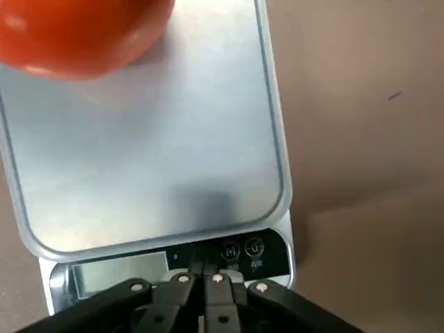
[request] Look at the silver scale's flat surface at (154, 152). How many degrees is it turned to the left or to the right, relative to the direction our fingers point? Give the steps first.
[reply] Normal (right, down, forward): (0.06, 0.04, -1.00)
Fingers: (0.02, -0.11, 0.99)
Result: right by 5 deg
